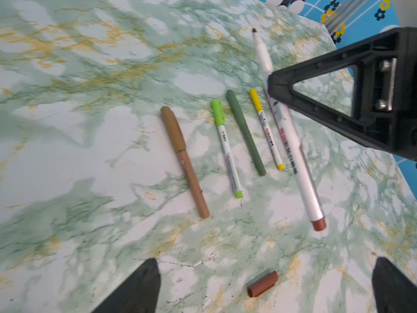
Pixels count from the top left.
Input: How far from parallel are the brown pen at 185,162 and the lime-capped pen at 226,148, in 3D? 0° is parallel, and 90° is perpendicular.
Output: 11°
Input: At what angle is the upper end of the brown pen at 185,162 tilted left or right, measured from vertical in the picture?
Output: 20° left
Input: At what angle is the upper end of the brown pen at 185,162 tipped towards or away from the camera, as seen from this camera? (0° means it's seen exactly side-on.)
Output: 11° away from the camera
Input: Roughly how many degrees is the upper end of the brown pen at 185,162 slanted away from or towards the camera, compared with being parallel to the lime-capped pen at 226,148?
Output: 6° towards the camera
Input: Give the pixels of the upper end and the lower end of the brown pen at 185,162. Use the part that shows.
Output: 164,106 and 206,218
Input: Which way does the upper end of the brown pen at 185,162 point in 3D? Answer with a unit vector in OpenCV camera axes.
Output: x=-0.38, y=-0.91, z=0.18
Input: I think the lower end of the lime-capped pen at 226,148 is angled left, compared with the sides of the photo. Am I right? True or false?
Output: false
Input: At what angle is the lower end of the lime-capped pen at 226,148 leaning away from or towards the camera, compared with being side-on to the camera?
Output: 18° towards the camera
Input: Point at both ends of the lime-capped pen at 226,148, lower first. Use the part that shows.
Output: 238,198 and 214,99
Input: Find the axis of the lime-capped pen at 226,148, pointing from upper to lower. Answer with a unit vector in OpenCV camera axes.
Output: x=0.22, y=0.93, z=-0.29
